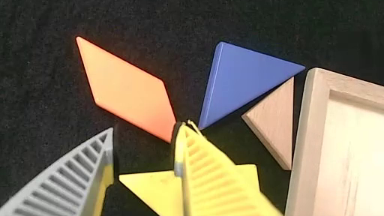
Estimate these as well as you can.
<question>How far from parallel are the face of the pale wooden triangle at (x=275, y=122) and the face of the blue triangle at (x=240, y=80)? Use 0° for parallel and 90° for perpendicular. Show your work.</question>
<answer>Normal (right, down, forward): x=0.29, y=-0.12, z=-0.95
Other normal: x=0.27, y=-0.11, z=-0.96
Result: 1°</answer>
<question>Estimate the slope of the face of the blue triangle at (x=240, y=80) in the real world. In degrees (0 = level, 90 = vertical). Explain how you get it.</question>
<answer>Normal (right, down, forward): x=0.27, y=-0.11, z=-0.96
Up: x=0.25, y=-0.14, z=-0.96
Result: 2°</answer>
